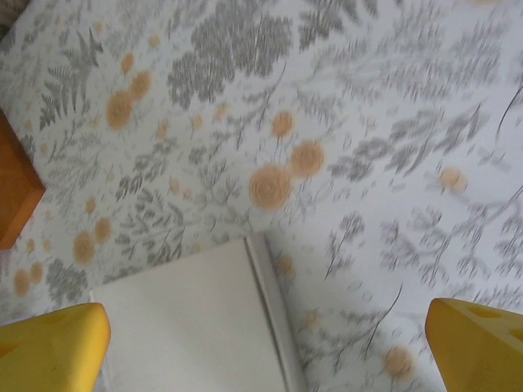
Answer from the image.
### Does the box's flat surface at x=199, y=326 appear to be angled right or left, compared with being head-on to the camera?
left

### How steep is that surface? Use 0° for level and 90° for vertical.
2 degrees

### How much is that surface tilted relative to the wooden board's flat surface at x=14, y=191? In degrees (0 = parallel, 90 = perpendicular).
2 degrees

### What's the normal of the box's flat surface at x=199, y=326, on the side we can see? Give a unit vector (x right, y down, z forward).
(-0.44, -0.03, -0.90)

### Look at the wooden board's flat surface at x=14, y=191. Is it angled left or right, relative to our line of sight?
left

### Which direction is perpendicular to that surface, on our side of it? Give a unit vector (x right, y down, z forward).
(-0.46, -0.05, -0.89)

